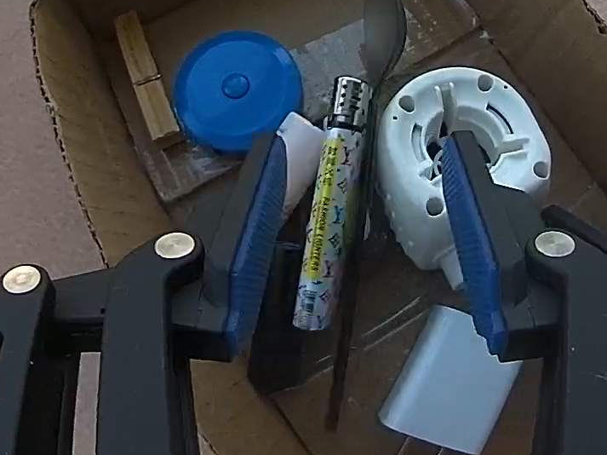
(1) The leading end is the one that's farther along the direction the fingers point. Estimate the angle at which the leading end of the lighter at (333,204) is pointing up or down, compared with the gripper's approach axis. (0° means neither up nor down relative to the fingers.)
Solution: up by 46°
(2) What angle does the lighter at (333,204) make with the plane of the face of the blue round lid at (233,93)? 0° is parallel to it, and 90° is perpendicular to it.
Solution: 2°
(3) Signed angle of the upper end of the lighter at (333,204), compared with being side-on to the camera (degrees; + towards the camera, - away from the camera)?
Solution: -8
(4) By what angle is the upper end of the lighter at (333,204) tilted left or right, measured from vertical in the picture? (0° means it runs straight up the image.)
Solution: right by 10°
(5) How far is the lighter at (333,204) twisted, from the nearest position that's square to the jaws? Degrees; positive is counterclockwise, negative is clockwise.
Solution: -12
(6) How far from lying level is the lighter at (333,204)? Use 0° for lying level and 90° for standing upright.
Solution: 2°
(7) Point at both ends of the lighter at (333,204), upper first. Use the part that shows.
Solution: (355,77) and (311,331)
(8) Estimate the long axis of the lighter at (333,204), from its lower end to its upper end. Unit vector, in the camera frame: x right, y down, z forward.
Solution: [0.18, -0.98, 0.07]
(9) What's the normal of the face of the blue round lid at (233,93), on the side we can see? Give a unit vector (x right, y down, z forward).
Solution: [-0.08, -0.12, -0.99]
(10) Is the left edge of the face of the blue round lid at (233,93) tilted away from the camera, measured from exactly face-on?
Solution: yep
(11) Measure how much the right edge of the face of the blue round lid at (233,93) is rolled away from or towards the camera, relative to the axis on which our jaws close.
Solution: away by 1°
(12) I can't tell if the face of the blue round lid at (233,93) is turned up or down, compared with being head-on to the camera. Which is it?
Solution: up
